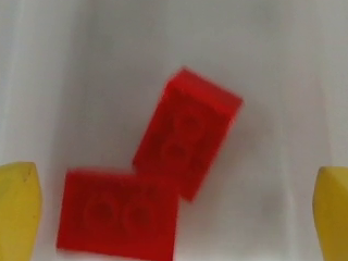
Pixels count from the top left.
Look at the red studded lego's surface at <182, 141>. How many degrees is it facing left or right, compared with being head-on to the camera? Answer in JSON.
{"direction": "left", "degrees": 10}
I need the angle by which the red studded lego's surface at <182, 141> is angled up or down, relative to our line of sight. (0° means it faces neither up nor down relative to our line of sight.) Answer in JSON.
{"direction": "none", "degrees": 0}
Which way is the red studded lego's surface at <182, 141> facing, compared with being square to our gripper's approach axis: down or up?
up
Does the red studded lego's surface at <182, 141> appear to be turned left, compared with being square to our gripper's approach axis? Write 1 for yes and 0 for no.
1
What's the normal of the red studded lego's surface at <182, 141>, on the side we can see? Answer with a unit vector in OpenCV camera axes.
[-0.20, -0.03, -0.98]
